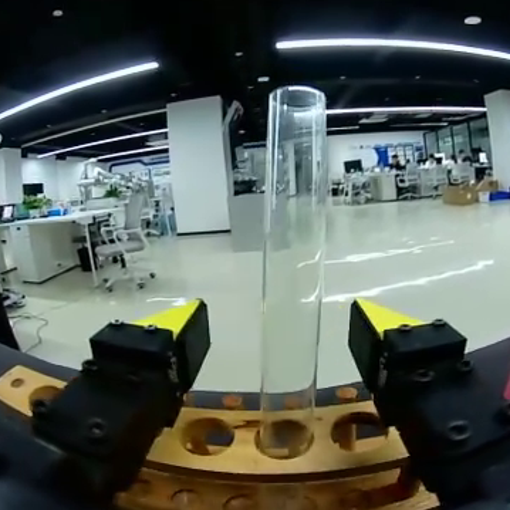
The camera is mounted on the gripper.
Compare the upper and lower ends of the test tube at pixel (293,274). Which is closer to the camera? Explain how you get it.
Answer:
Ends: upper (297,85); lower (286,458)
Axis, lower to upper (right, down, forward): x=0.02, y=-0.99, z=-0.12
Result: The upper end.
